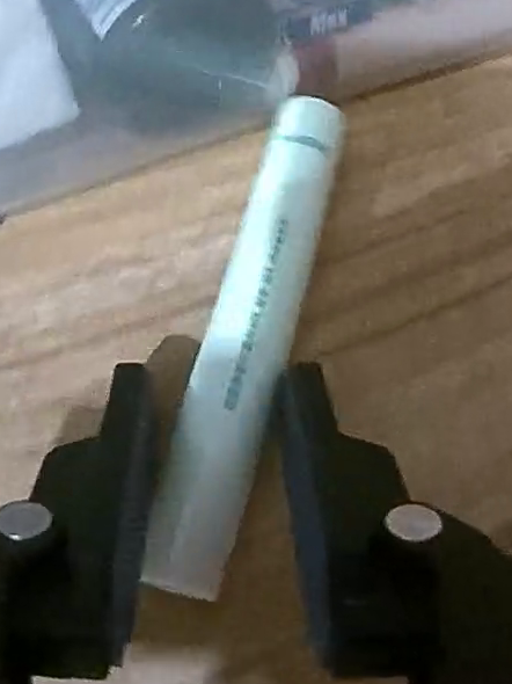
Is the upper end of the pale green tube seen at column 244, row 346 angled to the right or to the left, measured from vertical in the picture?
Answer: Right.
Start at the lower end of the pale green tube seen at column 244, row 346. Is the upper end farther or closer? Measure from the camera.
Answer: Farther.
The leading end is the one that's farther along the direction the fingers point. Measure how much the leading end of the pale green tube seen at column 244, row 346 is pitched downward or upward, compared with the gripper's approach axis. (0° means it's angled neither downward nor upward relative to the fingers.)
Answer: Up by 43 degrees.
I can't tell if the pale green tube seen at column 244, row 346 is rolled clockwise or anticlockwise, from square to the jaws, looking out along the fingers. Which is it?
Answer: Clockwise.
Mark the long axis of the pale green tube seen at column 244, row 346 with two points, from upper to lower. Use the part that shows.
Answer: column 317, row 99 and column 167, row 590
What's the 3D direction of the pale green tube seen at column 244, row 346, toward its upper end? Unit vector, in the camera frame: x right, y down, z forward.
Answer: x=0.26, y=-0.90, z=0.36
